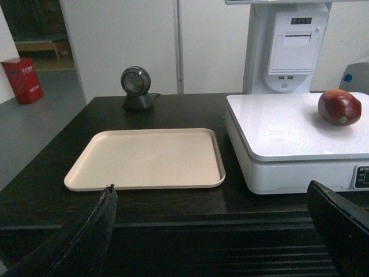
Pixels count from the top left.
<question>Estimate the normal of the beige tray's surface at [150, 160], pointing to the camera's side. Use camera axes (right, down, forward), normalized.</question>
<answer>(-0.05, -0.87, -0.49)</answer>
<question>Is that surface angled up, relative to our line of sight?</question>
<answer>yes</answer>
